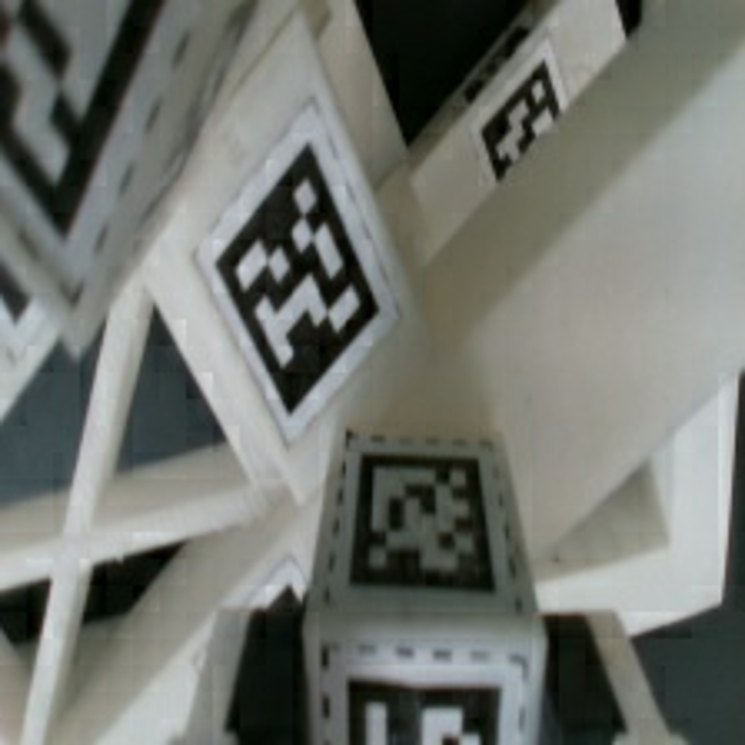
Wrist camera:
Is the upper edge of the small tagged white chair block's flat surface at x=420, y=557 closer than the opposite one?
No

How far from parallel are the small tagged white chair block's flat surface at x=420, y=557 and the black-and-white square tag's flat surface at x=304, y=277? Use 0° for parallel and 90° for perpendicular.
85°

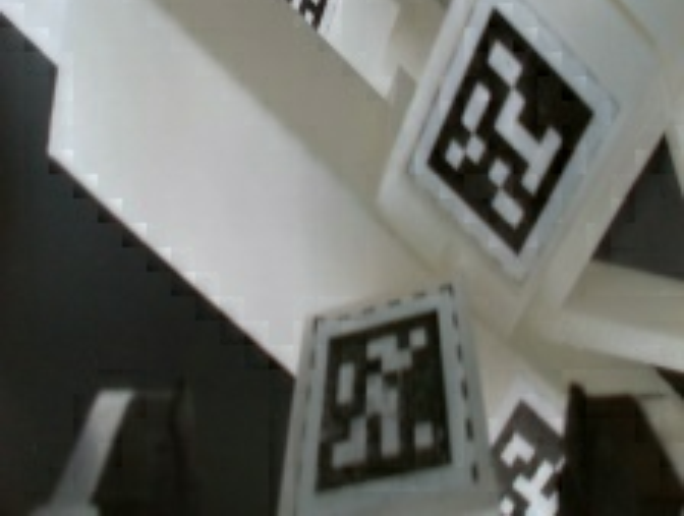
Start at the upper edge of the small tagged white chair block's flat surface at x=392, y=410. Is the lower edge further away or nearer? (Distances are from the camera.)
Nearer

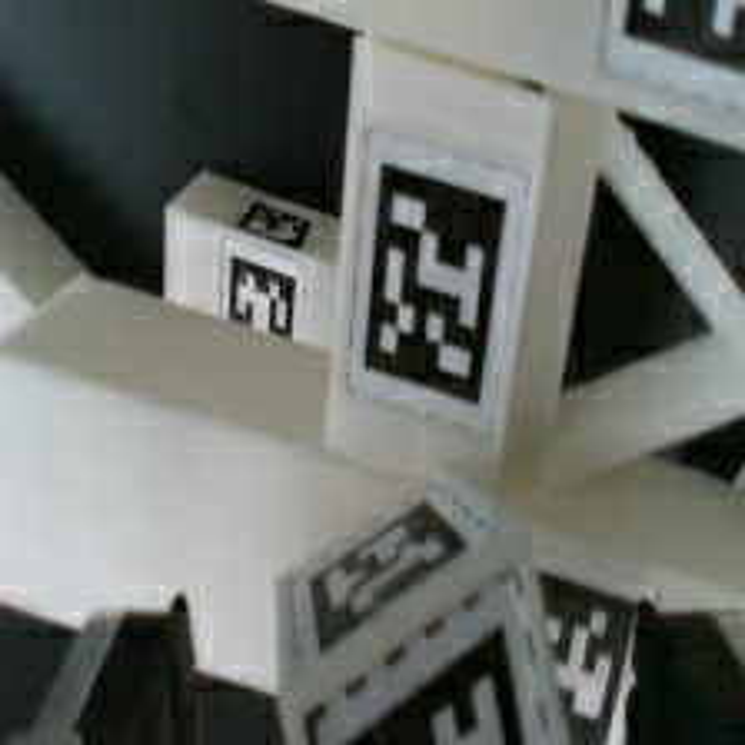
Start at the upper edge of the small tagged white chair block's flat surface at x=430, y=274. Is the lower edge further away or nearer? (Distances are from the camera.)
Further away

